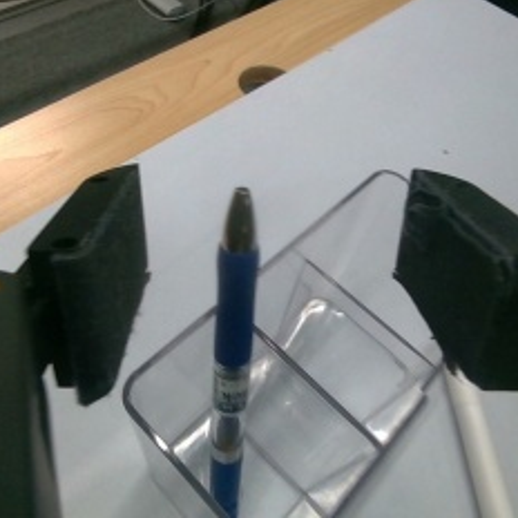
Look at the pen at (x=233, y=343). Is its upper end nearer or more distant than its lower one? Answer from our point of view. nearer
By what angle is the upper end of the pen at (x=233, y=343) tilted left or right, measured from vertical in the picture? right by 3 degrees
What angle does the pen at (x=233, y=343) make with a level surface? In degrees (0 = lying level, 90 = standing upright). 62 degrees
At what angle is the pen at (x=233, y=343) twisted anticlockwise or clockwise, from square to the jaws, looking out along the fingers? clockwise by 3 degrees
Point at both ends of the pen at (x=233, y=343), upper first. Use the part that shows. (x=240, y=188) and (x=225, y=516)
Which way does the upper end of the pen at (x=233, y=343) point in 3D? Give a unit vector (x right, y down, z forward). x=0.06, y=-0.88, z=-0.48
